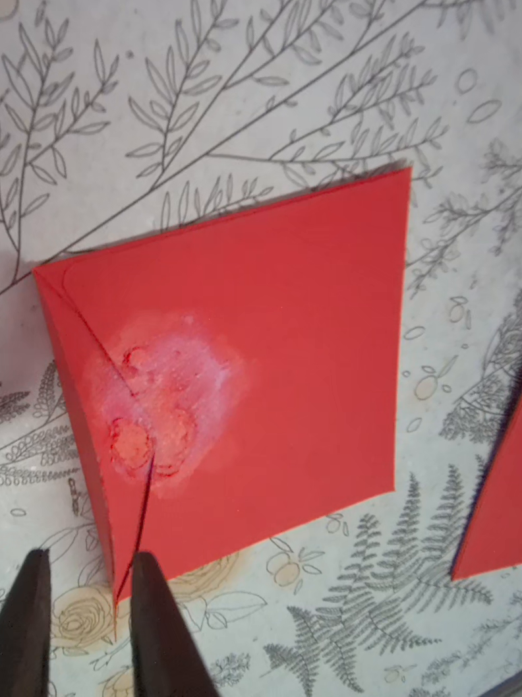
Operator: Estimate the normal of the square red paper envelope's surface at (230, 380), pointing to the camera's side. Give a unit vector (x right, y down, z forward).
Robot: x=0.53, y=0.37, z=-0.77
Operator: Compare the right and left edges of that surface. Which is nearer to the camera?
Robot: The left edge
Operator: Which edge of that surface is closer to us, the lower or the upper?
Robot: The upper edge
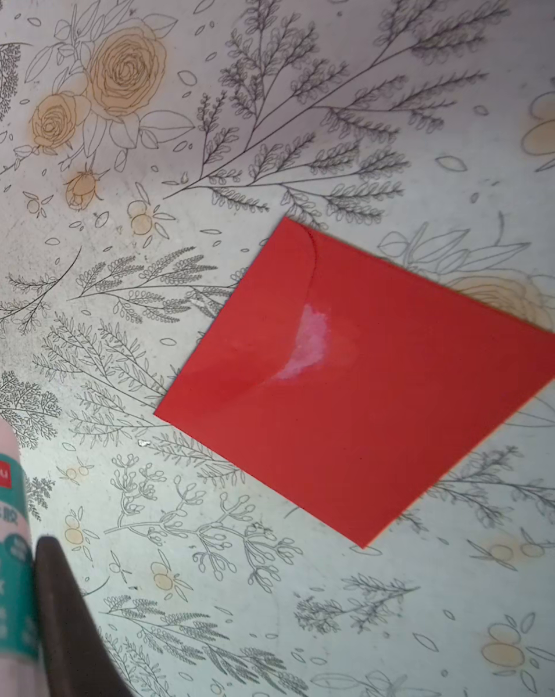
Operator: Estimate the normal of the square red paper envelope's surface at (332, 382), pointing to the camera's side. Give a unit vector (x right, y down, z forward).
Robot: x=0.12, y=0.23, z=-0.97
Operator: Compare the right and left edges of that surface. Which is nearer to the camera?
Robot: The left edge
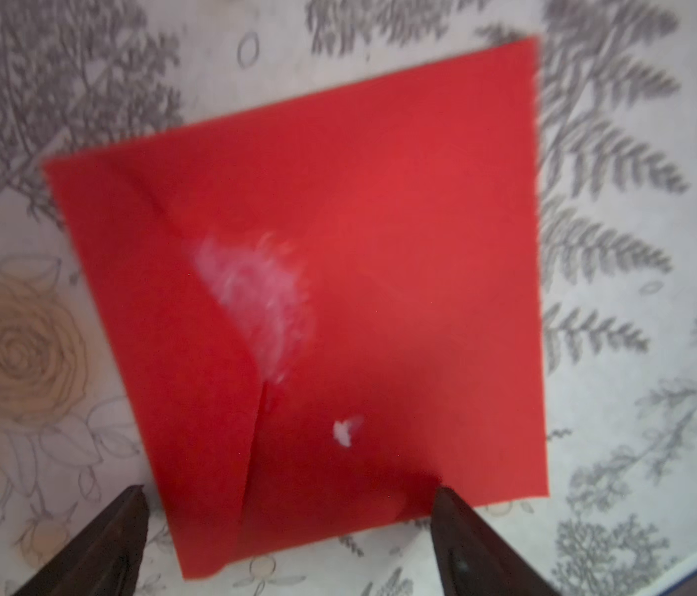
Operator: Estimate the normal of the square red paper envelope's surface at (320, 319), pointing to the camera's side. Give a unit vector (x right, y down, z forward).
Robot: x=0.15, y=0.20, z=-0.97
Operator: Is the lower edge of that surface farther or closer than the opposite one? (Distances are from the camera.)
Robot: Farther
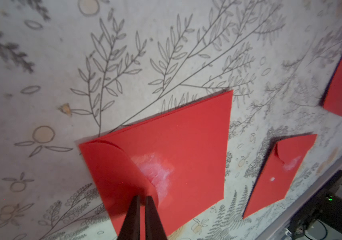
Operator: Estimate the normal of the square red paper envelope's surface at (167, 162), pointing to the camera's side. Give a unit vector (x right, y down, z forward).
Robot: x=0.56, y=0.29, z=-0.78
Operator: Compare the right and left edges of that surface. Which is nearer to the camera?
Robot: The left edge
